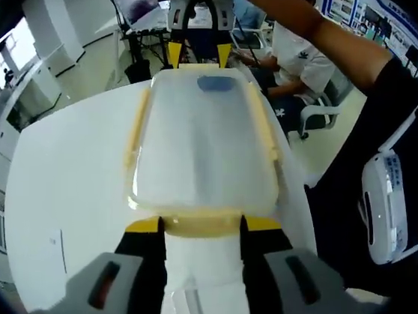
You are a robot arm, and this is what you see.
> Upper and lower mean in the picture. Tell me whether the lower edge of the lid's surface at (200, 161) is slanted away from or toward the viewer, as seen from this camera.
toward
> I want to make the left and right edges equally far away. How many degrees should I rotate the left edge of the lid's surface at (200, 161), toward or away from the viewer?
turn it away from the viewer by 1°
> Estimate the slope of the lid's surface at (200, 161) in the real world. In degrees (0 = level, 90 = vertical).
4°
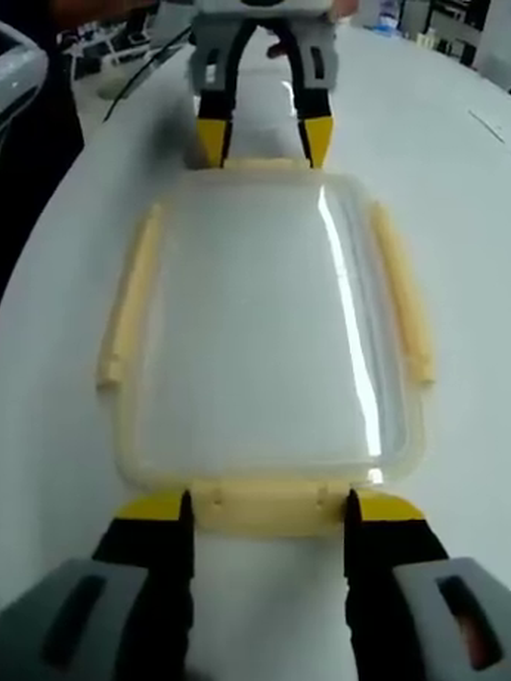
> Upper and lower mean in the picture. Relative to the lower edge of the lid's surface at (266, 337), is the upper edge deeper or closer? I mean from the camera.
deeper
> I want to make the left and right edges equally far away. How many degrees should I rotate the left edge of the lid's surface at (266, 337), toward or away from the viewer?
0°
